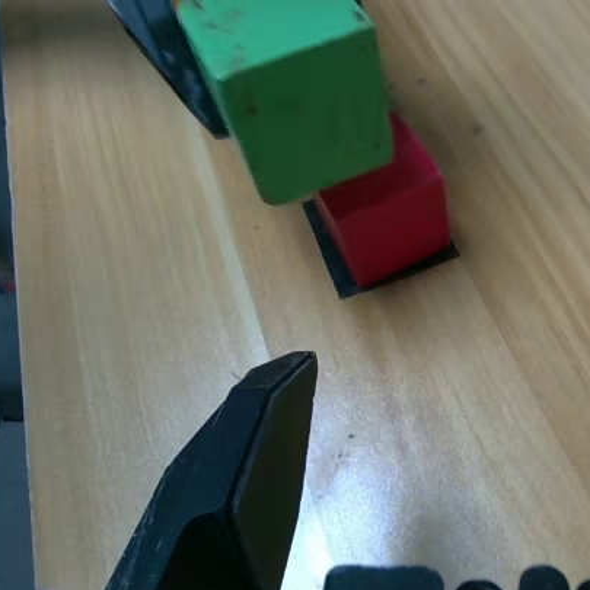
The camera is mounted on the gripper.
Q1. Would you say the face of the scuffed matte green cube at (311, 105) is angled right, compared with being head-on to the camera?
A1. Yes.

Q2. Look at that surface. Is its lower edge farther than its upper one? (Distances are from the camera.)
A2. Yes.

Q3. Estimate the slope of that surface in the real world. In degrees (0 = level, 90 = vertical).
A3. 87 degrees.

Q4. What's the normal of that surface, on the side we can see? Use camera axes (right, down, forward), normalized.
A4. (0.29, 0.71, -0.64)

